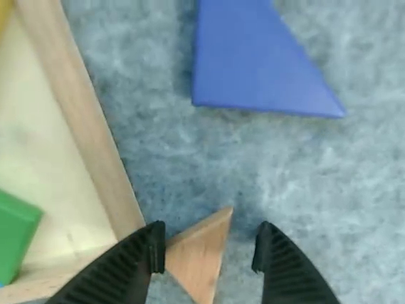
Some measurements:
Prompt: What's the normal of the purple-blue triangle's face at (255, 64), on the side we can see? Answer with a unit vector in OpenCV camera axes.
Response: x=-0.03, y=0.27, z=-0.96

